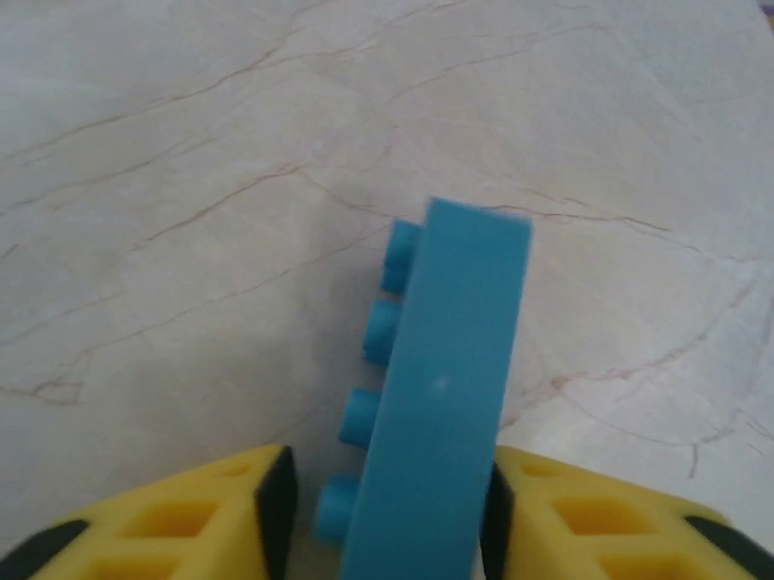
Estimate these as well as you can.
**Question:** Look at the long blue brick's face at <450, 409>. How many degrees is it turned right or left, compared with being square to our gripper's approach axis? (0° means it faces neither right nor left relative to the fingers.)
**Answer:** 8 deg right

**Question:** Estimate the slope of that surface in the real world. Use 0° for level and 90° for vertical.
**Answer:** 12 deg

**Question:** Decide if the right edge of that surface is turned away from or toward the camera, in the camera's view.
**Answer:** Away

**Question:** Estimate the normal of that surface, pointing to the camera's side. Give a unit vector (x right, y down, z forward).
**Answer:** (0.13, -0.18, -0.98)

